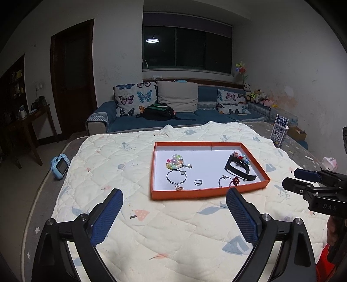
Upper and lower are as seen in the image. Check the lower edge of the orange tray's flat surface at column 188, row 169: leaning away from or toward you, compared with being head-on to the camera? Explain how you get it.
Normal (right, down, forward): x=0.03, y=-0.86, z=-0.51
Result: toward me
